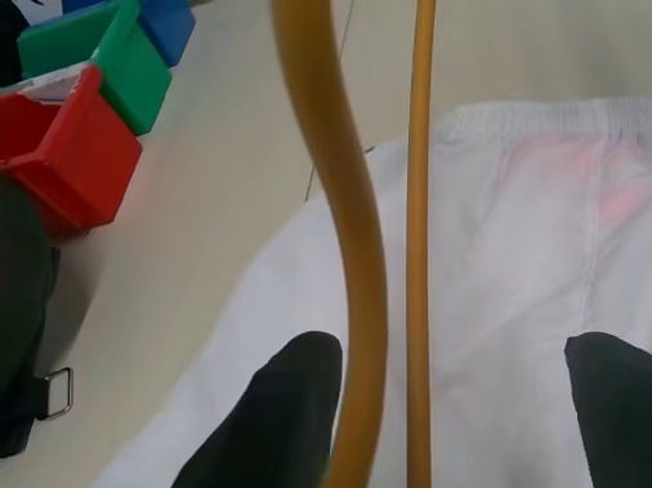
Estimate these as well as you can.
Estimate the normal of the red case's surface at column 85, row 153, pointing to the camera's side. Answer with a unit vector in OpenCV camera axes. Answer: x=0.96, y=-0.13, z=-0.25
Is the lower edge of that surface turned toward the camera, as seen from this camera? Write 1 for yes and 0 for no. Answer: 1
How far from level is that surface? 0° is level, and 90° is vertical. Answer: 84°
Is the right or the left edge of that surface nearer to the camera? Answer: Left
